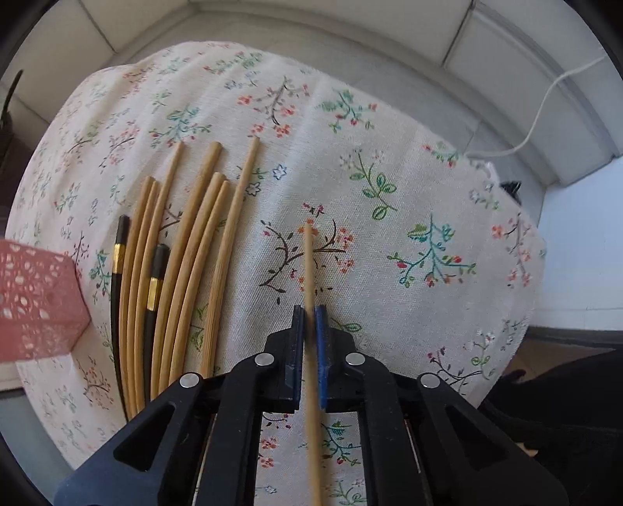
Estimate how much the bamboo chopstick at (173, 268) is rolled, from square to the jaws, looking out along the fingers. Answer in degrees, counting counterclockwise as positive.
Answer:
-15
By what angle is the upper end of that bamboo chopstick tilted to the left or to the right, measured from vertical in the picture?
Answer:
14 deg to the right
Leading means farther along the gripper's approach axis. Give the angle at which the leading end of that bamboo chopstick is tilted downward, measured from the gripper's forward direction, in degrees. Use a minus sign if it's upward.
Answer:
-66
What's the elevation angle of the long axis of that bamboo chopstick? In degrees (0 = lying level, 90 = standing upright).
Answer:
0 deg
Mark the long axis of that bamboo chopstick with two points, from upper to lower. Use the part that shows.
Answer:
(219, 143) and (153, 399)
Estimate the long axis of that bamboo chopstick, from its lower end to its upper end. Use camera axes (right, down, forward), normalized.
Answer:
[0.25, -0.96, 0.16]
